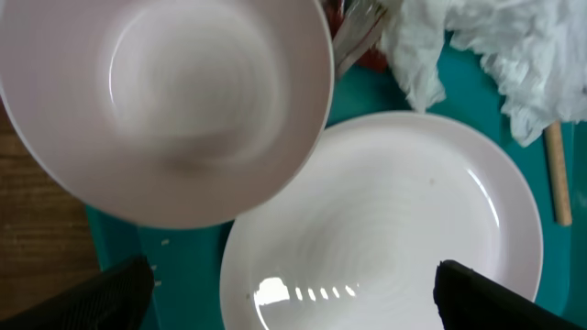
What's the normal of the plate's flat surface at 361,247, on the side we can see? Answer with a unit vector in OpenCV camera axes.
(0.12, 0.18, -0.98)

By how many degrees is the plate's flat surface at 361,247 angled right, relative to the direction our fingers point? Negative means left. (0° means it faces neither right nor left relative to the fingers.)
7

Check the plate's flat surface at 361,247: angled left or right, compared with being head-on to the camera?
Right.

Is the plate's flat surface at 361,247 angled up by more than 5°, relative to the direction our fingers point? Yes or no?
Yes.

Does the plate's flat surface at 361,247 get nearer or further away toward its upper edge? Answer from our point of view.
Nearer.

